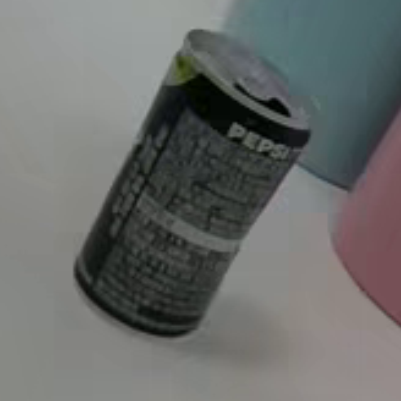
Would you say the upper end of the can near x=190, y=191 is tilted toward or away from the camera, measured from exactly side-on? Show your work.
Ends: upper x=262, y=57; lower x=121, y=321
Axis, lower to upper (right, down, forward): (0.46, -0.81, -0.37)
Result: toward

